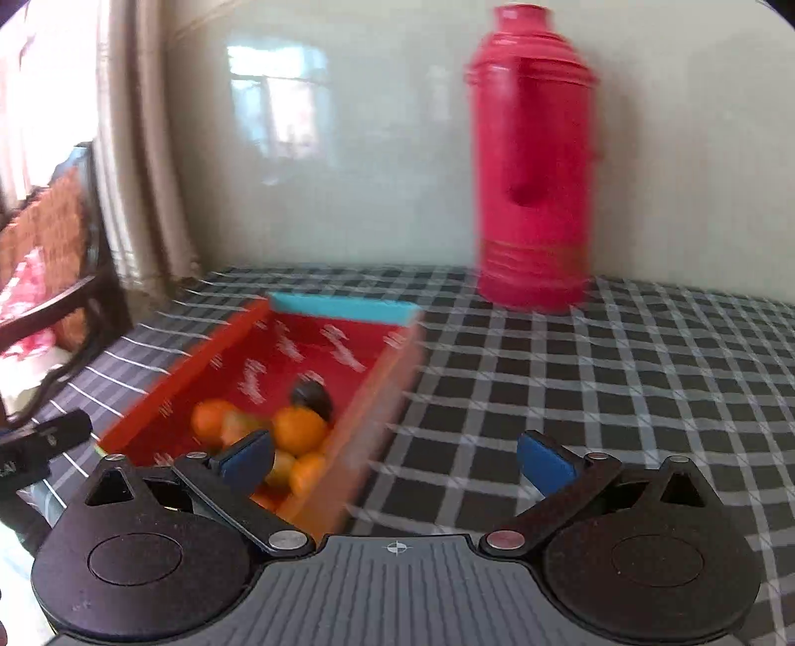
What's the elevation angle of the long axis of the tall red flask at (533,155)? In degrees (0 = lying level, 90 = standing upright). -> 87°
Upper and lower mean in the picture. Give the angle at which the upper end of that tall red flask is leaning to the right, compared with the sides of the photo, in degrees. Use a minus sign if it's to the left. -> -4
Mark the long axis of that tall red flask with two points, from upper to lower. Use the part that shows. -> (513,4) and (534,310)
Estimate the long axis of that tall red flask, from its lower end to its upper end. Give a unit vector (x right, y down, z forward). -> x=-0.14, y=-0.86, z=-0.50
